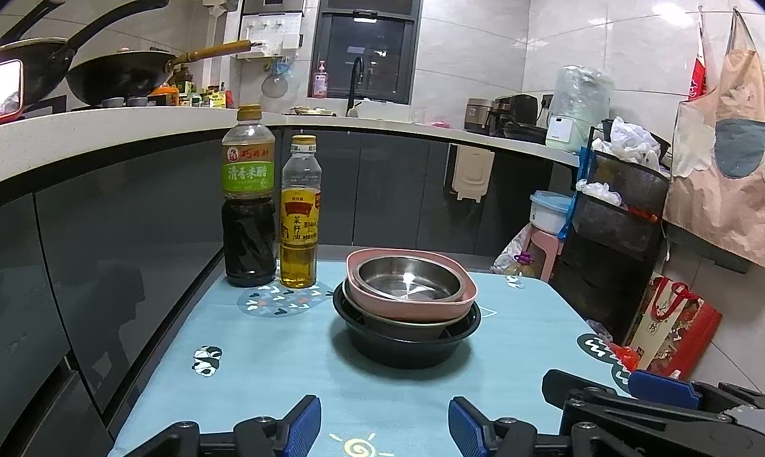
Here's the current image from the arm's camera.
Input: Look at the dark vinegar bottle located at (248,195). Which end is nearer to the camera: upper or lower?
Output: the upper end
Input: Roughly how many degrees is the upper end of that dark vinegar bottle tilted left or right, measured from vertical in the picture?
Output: left by 1°
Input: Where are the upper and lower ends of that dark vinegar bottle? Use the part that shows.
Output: (250,104) and (252,287)
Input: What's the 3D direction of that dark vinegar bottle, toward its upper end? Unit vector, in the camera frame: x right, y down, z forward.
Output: x=0.10, y=-0.95, z=-0.28
